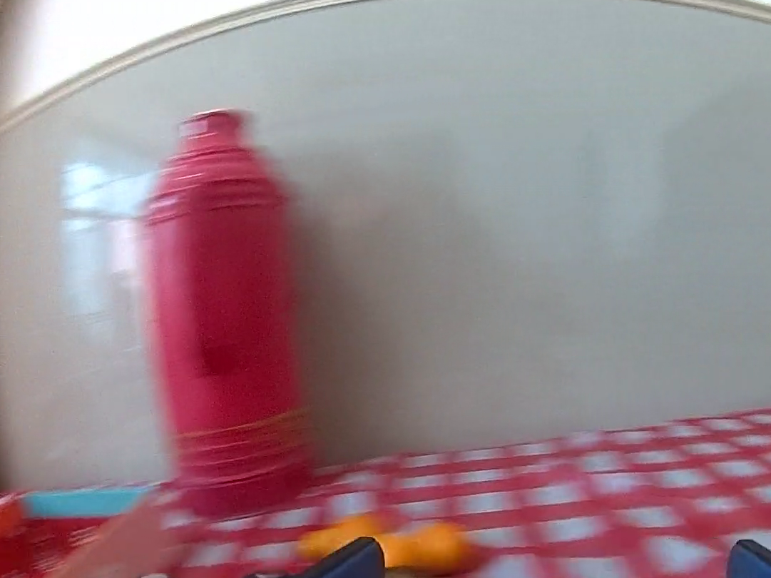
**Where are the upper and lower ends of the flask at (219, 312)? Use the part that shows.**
(222, 110) and (248, 514)

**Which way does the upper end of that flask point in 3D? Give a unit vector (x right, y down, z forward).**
x=-0.05, y=-1.00, z=0.01

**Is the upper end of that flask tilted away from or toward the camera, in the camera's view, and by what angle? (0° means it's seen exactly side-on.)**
0 degrees.

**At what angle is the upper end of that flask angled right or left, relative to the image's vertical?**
Left by 4 degrees.

